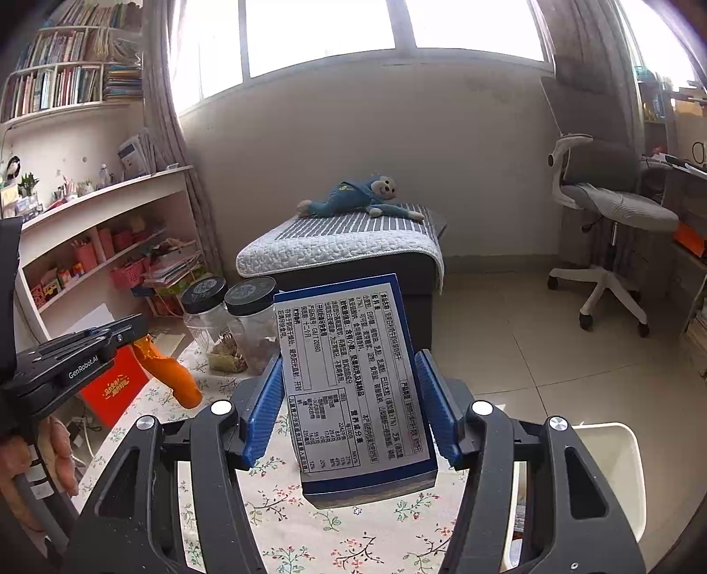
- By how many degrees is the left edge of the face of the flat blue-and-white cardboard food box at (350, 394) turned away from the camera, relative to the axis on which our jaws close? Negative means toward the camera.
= 1
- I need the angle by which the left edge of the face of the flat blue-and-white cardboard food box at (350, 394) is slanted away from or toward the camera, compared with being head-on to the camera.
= 2 degrees away from the camera
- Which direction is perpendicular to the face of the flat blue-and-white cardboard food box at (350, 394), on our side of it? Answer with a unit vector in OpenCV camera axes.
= (-0.02, -0.41, -0.91)
